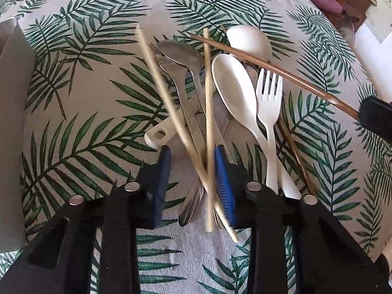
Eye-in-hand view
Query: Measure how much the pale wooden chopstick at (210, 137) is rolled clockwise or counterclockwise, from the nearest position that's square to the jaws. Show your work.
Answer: Ends: upper (206, 43); lower (211, 231)
Axis, lower to upper (right, down, forward): [0.00, -0.98, 0.22]
Fingers: [-0.02, -0.48, 0.88]
Result: 0 deg
